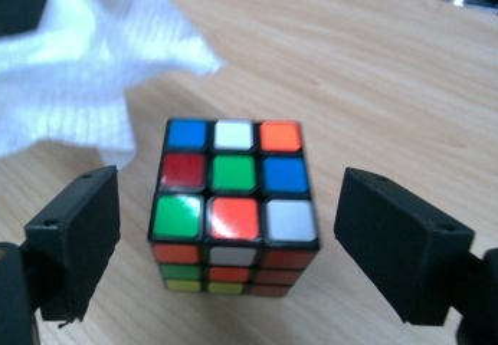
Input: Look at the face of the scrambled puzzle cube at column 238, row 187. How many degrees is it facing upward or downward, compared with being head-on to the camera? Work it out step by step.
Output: Normal (right, down, forward): (0.11, -0.58, -0.81)
Result: 33 degrees upward
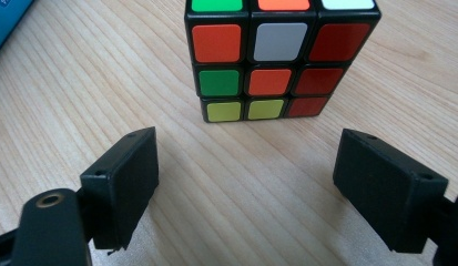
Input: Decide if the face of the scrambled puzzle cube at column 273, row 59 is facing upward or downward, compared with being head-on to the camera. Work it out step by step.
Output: Normal (right, down, forward): (0.05, 0.87, -0.49)
Result: downward
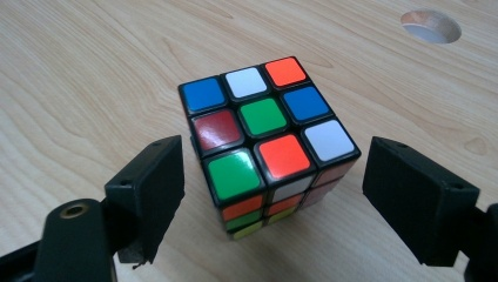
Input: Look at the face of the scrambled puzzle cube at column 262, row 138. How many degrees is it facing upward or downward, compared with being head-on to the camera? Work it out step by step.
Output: Normal (right, down, forward): (0.04, -0.51, -0.86)
Result: 31 degrees upward
